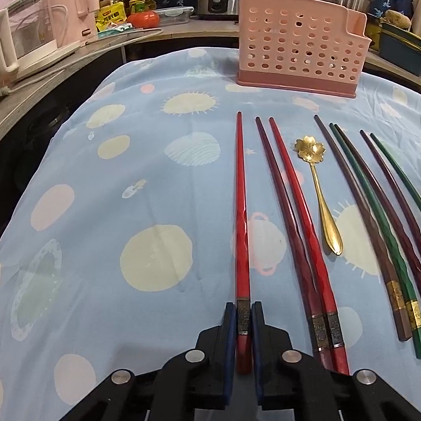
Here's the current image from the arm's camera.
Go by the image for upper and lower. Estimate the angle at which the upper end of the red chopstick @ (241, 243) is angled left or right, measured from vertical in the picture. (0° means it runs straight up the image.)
Left by 1 deg
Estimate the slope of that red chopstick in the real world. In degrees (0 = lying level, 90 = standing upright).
1 deg
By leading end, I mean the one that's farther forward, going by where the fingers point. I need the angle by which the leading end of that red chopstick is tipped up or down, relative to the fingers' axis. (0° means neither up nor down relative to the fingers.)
Up by 42 deg
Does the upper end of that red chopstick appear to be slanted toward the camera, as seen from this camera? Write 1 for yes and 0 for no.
0
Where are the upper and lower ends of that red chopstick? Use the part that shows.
(239, 111) and (244, 375)
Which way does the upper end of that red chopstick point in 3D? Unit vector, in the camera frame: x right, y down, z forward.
(0.06, -0.76, 0.65)
